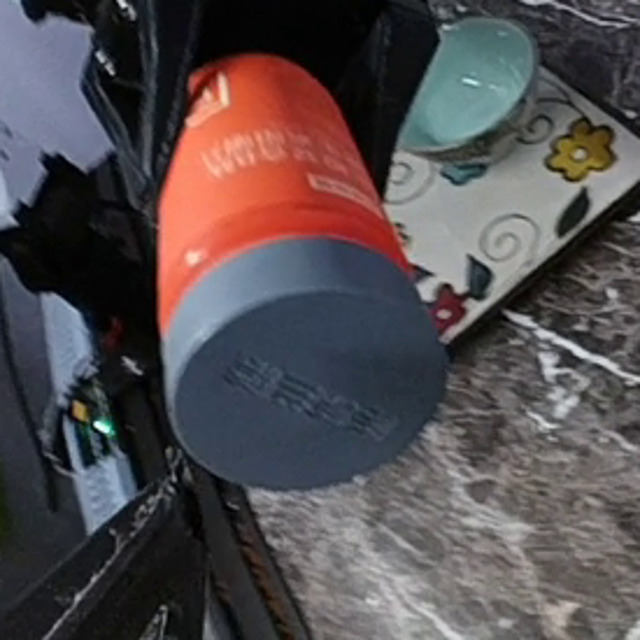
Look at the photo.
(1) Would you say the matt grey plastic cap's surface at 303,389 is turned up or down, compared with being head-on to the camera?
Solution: Down
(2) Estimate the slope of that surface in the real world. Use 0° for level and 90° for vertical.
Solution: 76 deg
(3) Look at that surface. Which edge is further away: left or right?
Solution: The right edge
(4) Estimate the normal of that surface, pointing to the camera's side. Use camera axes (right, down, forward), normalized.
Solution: x=0.18, y=0.55, z=-0.82
